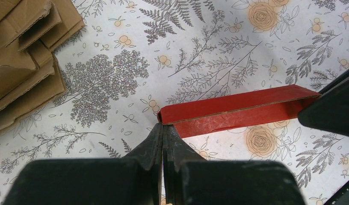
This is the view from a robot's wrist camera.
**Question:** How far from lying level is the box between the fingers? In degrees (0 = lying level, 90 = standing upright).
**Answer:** 1°

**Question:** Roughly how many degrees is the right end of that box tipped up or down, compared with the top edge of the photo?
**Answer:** 10° up

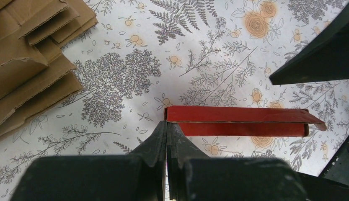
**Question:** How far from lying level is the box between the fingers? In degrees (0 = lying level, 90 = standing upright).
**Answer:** 8°

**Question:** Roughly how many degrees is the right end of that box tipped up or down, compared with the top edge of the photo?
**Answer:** 1° down

